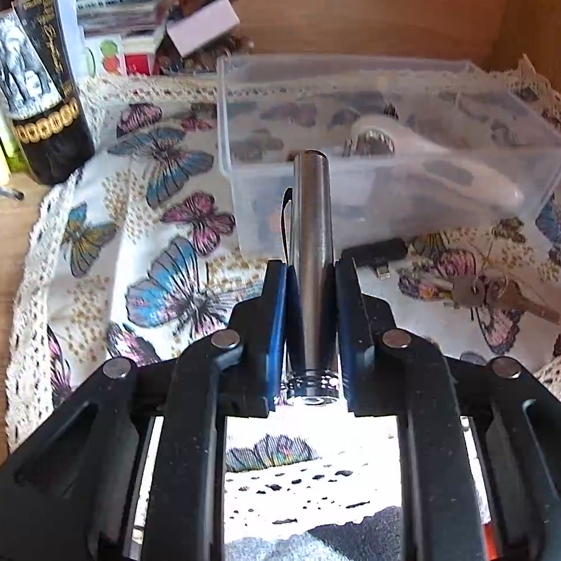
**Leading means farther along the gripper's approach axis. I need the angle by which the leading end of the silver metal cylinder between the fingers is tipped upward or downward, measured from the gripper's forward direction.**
Up by 26°

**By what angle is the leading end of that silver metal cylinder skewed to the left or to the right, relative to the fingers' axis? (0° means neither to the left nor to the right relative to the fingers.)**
0°

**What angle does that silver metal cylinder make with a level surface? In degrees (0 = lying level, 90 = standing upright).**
2°

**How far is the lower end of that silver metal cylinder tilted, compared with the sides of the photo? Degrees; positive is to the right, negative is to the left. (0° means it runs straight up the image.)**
0

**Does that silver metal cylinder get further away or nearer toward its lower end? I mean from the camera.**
Nearer

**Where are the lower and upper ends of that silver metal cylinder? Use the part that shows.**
<312, 404> and <310, 150>

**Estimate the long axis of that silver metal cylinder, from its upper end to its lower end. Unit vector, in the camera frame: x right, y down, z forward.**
[-0.05, 0.85, -0.53]

